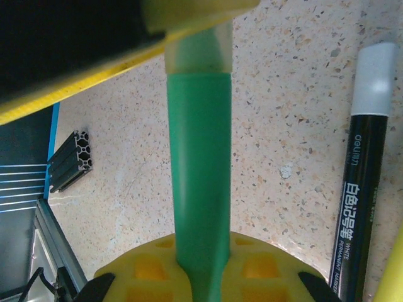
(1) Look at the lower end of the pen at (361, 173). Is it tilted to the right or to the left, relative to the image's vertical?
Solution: left
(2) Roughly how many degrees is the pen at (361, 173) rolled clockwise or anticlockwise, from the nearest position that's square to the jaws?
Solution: clockwise by 6°
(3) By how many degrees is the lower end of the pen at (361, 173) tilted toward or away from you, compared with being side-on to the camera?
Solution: away by 6°
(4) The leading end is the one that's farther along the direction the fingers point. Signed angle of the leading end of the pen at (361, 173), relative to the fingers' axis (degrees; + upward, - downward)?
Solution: 68
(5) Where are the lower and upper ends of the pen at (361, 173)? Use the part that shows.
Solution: (343, 301) and (379, 42)
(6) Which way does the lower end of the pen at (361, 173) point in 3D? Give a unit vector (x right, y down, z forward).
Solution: (-0.08, 0.99, 0.07)
